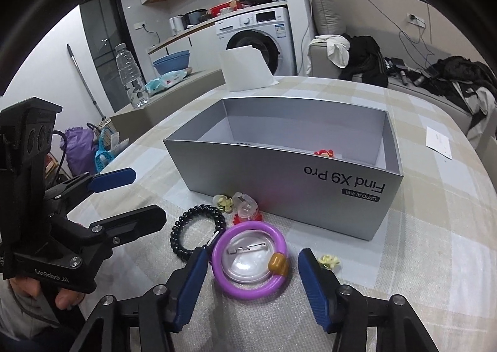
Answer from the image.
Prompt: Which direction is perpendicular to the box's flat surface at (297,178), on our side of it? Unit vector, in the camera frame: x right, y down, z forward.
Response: (-0.47, 0.63, -0.62)

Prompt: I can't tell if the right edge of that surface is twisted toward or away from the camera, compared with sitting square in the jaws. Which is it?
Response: toward the camera

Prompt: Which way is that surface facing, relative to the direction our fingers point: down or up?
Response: down

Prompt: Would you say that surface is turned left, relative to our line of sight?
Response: yes

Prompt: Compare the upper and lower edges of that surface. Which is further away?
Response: the lower edge

